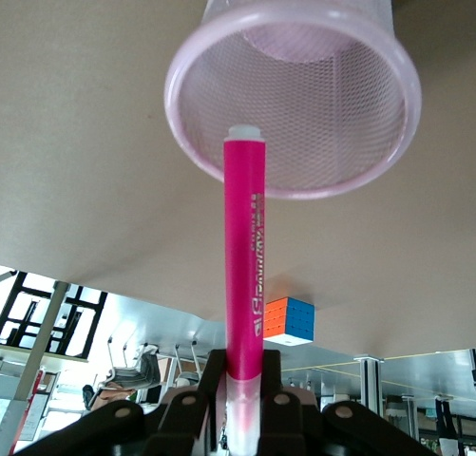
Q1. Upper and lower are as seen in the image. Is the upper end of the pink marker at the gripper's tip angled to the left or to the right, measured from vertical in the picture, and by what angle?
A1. 0 degrees

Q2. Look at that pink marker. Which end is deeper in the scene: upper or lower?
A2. lower

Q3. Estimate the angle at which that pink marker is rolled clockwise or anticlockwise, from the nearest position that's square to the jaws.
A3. 2 degrees clockwise

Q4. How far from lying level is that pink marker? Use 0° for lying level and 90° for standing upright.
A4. 48 degrees

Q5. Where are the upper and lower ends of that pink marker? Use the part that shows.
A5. 244,125 and 244,455

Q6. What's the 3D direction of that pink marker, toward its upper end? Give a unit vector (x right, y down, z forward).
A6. (0.00, -0.98, -0.22)

